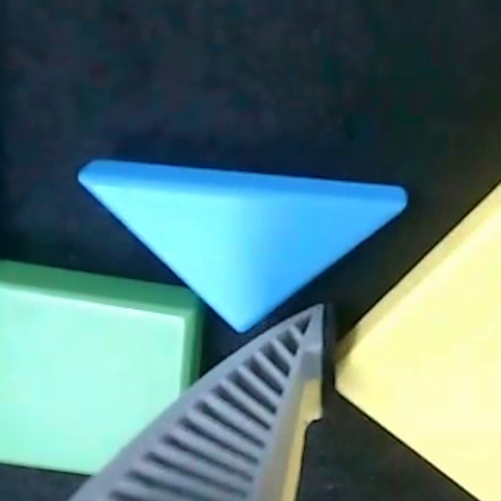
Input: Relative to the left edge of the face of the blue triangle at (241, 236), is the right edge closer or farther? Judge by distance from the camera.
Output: Closer
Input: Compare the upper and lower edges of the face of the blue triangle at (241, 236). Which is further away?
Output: Lower
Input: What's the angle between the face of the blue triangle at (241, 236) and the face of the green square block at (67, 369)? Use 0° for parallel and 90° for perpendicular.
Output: 3°
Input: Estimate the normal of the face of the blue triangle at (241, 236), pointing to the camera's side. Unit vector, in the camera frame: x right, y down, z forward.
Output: x=-0.18, y=0.41, z=-0.89
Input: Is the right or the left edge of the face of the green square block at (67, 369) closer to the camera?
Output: Right
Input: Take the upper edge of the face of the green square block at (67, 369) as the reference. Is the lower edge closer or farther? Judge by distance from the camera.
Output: Farther
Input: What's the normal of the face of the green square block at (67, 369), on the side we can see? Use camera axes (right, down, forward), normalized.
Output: x=-0.20, y=0.38, z=-0.90
